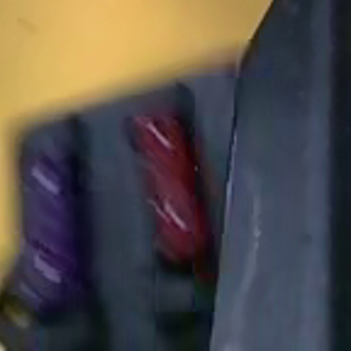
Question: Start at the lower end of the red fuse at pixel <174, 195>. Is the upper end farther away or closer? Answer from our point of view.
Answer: Farther away

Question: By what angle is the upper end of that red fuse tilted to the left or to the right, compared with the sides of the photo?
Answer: 13° left

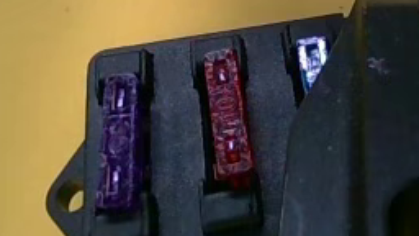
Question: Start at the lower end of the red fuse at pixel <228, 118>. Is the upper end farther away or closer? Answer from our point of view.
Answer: Farther away

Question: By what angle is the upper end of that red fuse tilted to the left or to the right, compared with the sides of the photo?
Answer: 8° left

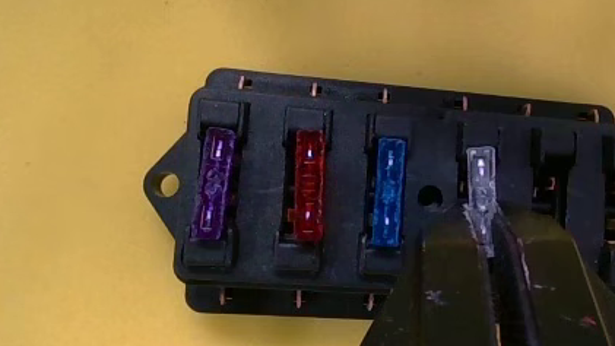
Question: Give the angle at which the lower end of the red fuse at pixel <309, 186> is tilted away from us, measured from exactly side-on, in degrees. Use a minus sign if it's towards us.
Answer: -2

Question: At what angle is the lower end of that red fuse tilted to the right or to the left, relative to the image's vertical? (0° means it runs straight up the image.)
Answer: 3° left

